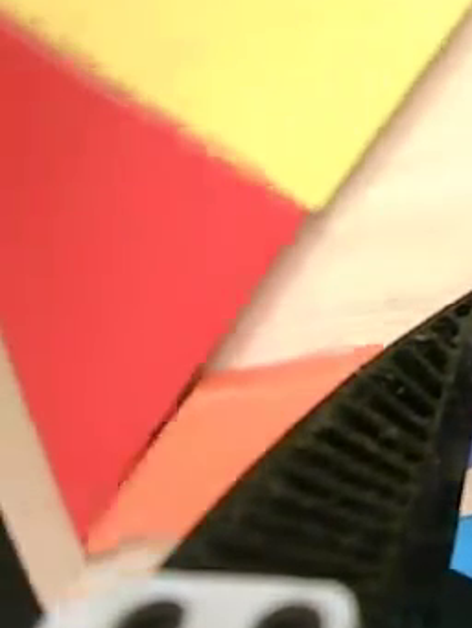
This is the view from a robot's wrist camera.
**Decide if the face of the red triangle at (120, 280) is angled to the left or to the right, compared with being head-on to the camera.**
Left.

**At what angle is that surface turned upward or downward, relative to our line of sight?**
Down by 20°.

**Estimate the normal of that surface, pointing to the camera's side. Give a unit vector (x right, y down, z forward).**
(-0.18, 0.36, -0.91)

